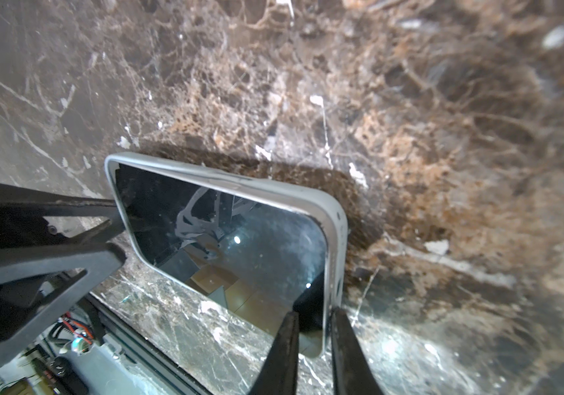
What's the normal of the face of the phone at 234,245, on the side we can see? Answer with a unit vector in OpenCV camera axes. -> [-0.54, 0.39, -0.75]
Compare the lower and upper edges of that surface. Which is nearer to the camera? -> Upper
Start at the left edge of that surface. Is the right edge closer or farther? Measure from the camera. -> Closer
